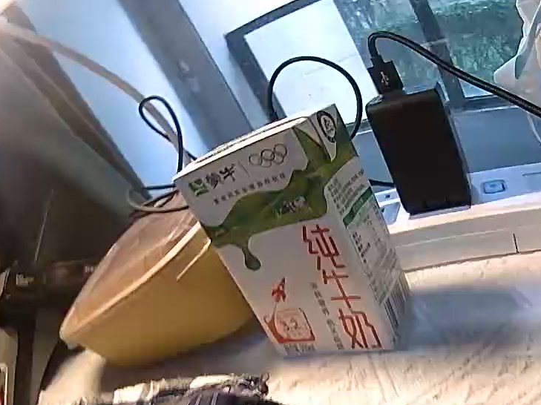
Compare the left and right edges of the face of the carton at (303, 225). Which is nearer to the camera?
the right edge
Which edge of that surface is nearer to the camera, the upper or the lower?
the upper edge
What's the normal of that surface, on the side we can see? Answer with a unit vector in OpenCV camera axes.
[-0.45, 0.41, -0.79]
